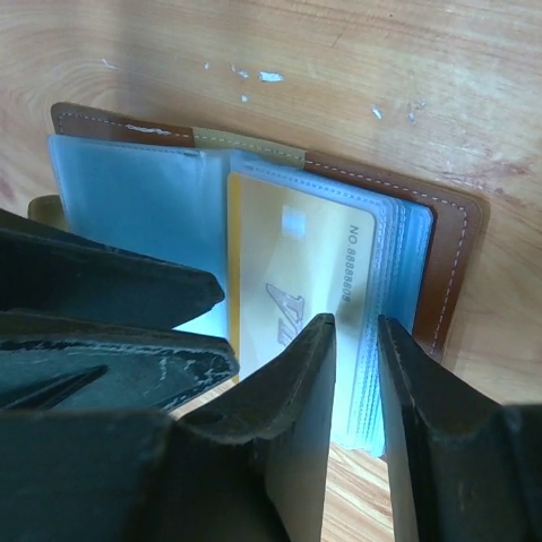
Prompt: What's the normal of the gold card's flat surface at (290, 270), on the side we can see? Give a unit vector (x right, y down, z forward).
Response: x=-0.61, y=0.36, z=-0.71

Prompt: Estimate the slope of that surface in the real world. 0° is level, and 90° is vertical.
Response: 2°.

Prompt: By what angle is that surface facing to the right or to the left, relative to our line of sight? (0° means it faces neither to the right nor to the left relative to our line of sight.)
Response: 38° left.

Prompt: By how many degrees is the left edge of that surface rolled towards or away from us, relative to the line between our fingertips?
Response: 27° away.

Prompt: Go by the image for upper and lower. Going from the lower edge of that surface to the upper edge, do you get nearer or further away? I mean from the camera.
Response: Nearer.

